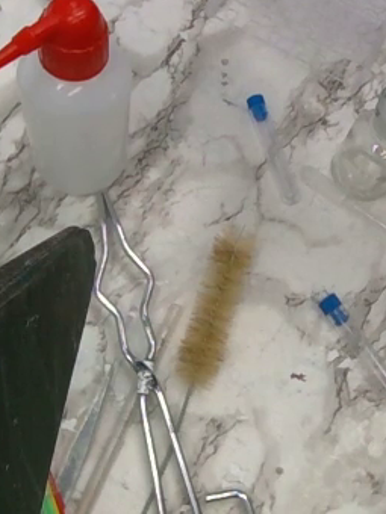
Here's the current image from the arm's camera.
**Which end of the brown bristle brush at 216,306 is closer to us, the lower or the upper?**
The lower end.

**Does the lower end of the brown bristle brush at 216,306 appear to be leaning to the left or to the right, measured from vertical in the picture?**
To the left.

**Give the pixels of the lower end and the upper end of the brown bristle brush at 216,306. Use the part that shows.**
191,386 and 240,231

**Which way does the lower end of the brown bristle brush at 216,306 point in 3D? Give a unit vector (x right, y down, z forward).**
[-0.31, 0.90, -0.32]

